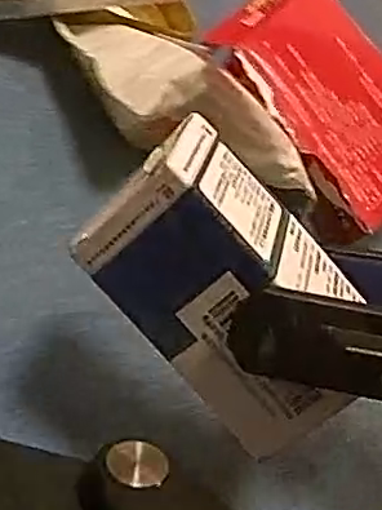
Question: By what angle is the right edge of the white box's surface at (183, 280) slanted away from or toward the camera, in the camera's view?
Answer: 8° toward

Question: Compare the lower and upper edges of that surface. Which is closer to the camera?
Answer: upper

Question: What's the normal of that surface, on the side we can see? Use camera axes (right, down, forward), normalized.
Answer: x=-0.12, y=0.39, z=-0.91

